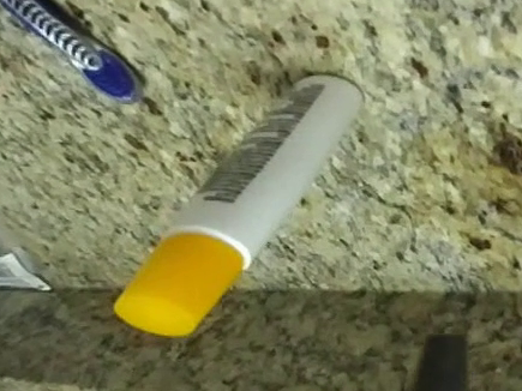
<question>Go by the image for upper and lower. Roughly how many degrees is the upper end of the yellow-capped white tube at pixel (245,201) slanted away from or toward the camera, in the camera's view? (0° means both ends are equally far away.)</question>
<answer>27° away</answer>
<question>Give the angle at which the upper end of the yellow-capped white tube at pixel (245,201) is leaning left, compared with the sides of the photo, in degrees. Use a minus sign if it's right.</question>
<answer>-38</answer>
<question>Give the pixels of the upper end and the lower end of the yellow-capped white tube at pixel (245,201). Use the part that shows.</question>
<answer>(342,75) and (143,334)</answer>
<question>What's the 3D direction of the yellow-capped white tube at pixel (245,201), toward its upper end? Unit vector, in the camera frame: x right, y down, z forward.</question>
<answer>(0.53, -0.72, 0.45)</answer>
